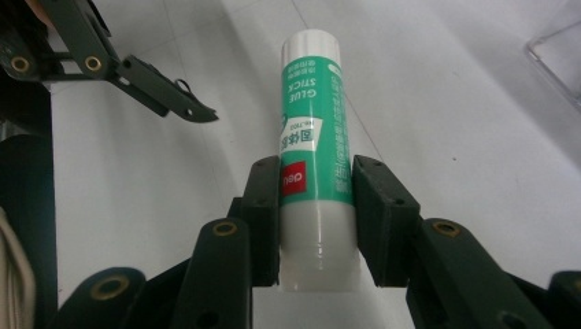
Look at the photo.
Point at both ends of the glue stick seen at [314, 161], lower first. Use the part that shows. [320, 290] and [308, 30]
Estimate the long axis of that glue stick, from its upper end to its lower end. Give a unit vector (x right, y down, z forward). x=0.02, y=0.96, z=-0.28
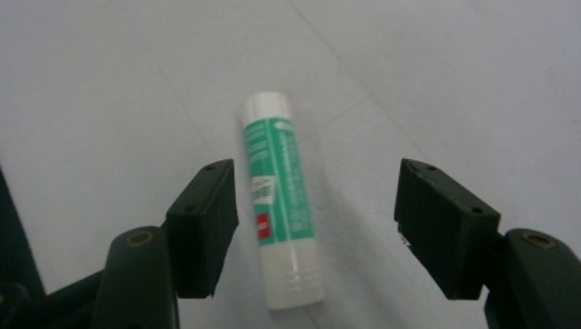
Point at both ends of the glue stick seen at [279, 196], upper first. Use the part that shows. [264, 92] and [295, 306]
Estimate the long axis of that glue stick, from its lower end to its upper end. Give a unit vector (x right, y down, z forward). x=-0.15, y=-0.96, z=0.23
